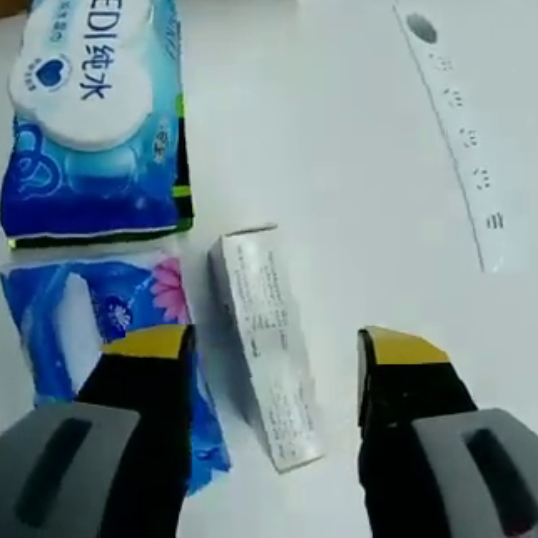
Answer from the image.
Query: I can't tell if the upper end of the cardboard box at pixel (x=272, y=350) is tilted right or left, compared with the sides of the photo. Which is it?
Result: left
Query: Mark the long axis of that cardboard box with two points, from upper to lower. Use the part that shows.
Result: (x=241, y=231) and (x=308, y=465)
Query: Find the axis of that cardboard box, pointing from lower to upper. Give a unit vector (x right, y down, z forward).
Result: [-0.25, -0.97, -0.03]
